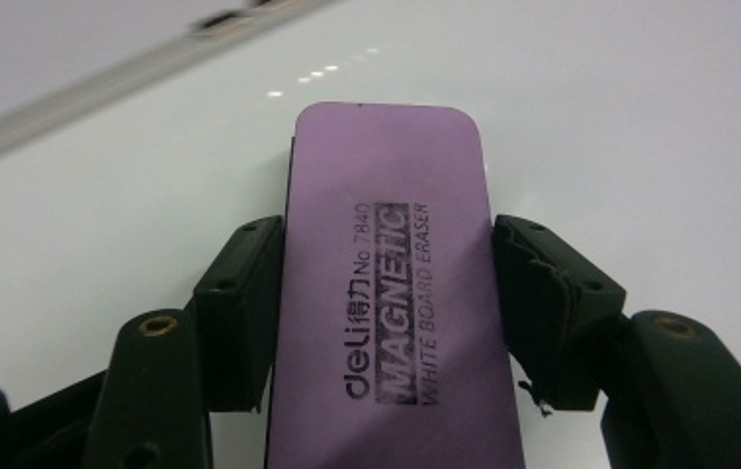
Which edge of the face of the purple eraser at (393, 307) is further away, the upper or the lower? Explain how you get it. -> Normal (right, down, forward): (0.08, -0.42, -0.90)
Result: The upper edge.
